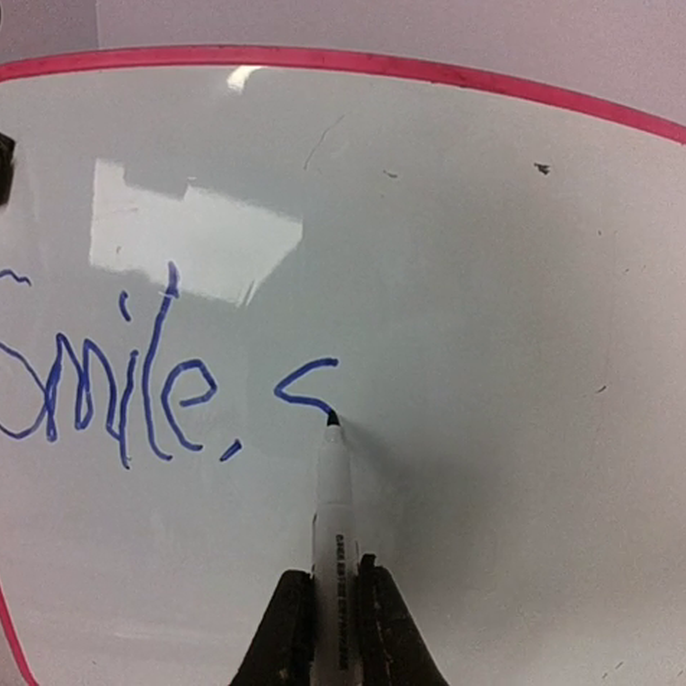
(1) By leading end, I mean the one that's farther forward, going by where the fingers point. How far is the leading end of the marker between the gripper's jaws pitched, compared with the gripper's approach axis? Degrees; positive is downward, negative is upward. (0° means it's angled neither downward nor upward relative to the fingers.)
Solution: 8
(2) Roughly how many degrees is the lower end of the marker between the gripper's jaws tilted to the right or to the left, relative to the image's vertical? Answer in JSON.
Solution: {"direction": "right", "degrees": 1}
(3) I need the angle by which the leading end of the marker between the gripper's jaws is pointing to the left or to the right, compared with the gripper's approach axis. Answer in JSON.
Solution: {"direction": "none", "degrees": 0}
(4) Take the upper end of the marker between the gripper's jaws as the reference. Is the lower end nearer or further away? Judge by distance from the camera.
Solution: Nearer
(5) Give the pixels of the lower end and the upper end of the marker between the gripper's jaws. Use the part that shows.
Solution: (337, 685) and (333, 409)
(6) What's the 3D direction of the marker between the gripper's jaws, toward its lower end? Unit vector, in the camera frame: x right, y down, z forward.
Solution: (0.03, 0.32, -0.95)
